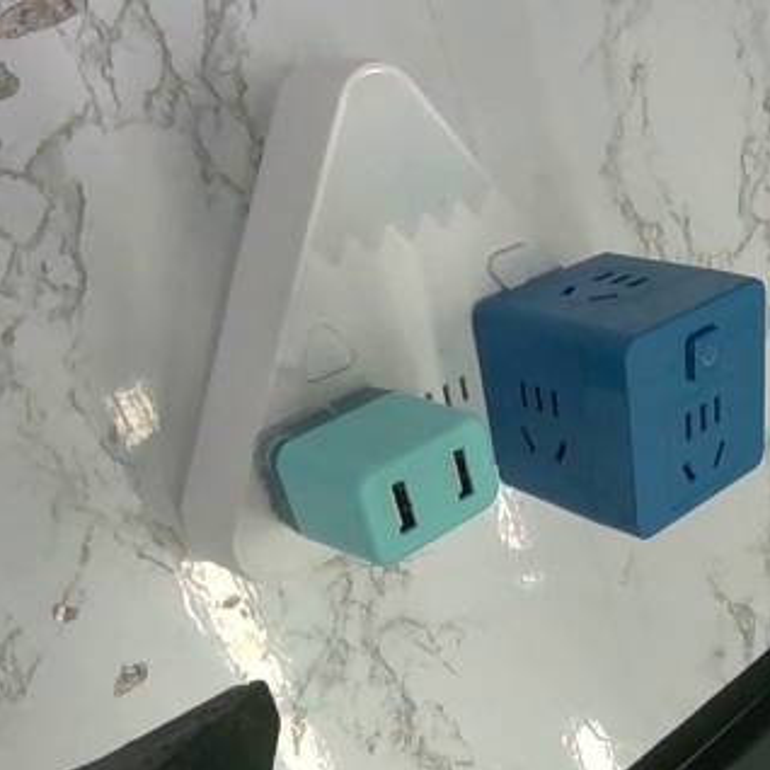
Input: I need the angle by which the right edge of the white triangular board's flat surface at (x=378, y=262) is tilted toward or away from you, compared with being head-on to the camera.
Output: away by 34 degrees
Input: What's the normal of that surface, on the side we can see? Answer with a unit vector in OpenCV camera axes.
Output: [0.56, 0.14, -0.82]
